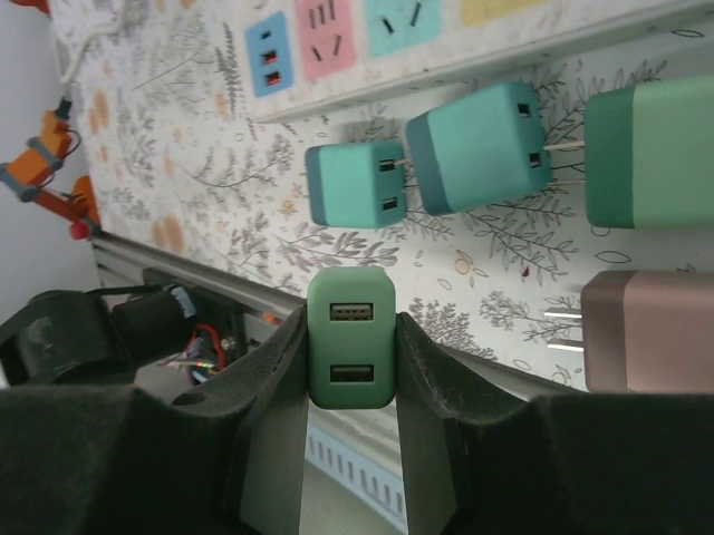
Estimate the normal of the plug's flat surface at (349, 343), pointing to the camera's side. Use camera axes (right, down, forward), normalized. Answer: (0.02, 0.04, -1.00)
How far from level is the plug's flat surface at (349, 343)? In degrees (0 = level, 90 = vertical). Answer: 48 degrees
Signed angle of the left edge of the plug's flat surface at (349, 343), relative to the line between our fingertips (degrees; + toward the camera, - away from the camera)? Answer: 2
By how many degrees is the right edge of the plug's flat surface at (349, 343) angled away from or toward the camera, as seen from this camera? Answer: 0 degrees
